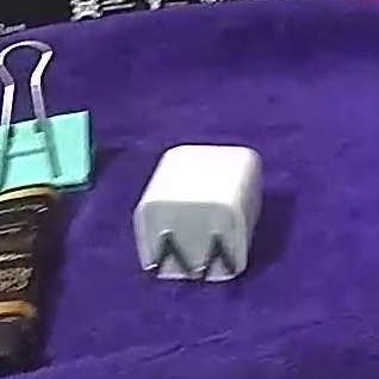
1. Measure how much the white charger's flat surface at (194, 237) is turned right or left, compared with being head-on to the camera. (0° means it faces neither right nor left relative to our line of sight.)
left by 9°
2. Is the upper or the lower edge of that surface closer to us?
upper
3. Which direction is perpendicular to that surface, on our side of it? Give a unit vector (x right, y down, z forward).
x=-0.15, y=0.45, z=-0.88
